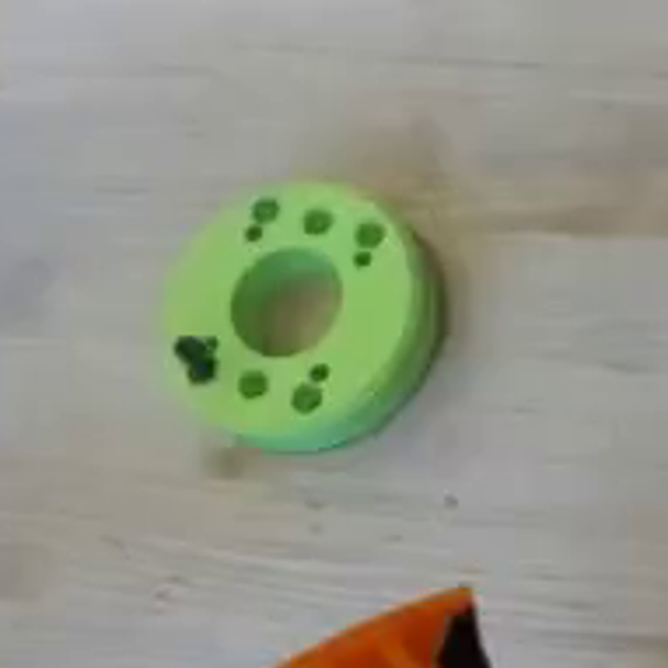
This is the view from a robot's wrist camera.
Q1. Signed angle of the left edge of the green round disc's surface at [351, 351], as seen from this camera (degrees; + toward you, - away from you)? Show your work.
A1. Normal (right, down, forward): [-0.42, -0.40, -0.81]
Result: -27

